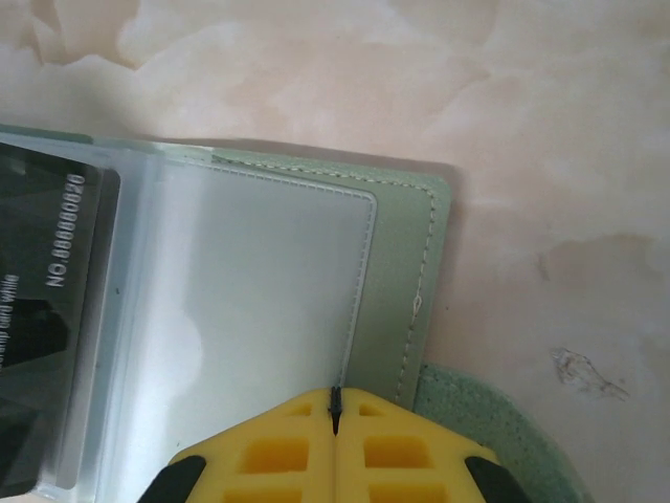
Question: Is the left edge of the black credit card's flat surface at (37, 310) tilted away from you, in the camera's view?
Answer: no

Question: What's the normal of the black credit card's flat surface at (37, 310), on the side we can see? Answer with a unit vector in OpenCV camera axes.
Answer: (0.77, 0.07, -0.63)

